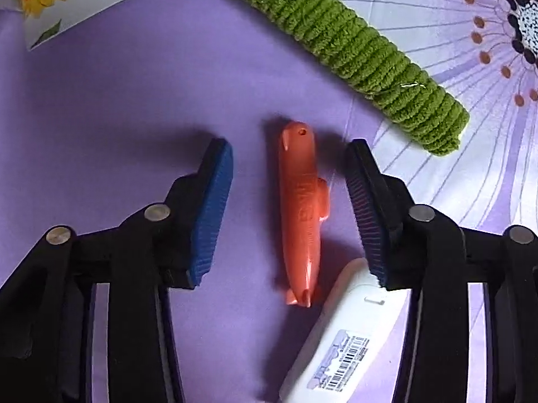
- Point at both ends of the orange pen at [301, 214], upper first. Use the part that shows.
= [298, 121] and [304, 306]
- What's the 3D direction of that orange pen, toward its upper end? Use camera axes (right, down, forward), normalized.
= (-0.02, -1.00, -0.05)
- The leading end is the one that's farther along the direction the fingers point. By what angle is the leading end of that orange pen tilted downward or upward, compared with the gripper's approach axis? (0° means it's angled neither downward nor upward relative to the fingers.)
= up by 55°
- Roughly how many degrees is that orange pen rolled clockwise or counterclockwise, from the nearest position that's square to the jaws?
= CCW by 2°
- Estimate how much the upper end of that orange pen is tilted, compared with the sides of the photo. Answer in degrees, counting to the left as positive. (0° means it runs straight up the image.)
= 2
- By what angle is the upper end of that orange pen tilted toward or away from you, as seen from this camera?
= toward by 6°
